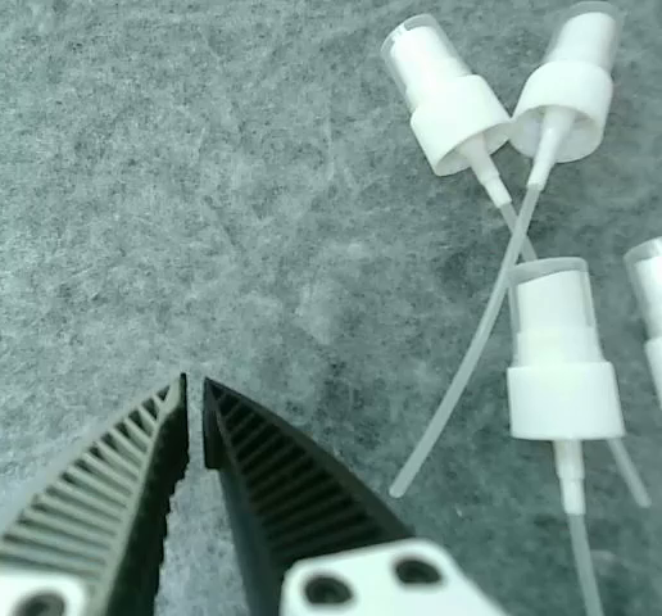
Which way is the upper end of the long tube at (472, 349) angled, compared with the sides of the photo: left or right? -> Right.
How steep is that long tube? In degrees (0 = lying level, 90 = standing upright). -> 2°.
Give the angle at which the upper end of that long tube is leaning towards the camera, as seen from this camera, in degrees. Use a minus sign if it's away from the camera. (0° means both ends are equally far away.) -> -18
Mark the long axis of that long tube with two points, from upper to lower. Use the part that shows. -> (543, 188) and (404, 502)
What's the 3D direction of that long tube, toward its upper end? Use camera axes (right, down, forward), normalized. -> [0.43, -0.86, 0.26]
